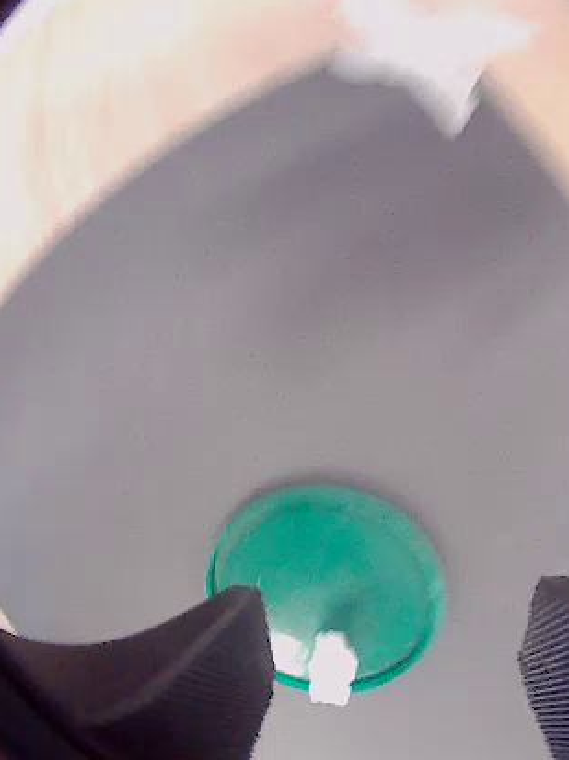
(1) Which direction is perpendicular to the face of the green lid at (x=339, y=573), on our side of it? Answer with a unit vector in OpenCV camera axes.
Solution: x=-0.03, y=-0.10, z=-0.99
